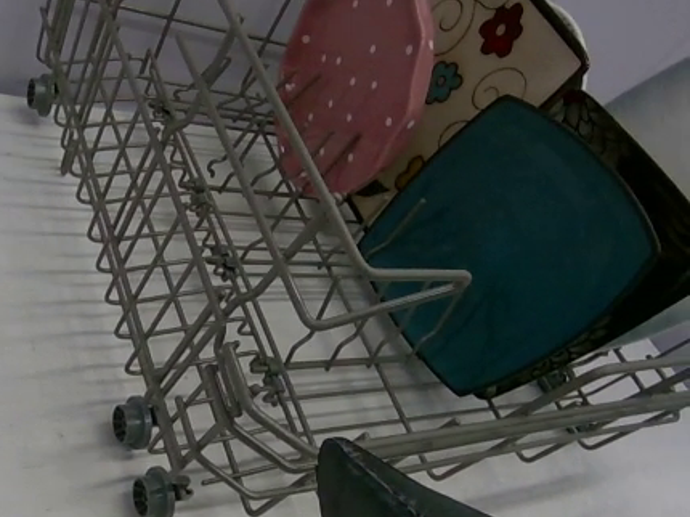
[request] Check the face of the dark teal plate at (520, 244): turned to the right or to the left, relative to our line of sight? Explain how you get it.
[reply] Normal (right, down, forward): x=-0.63, y=-0.06, z=-0.78
Result: Left.
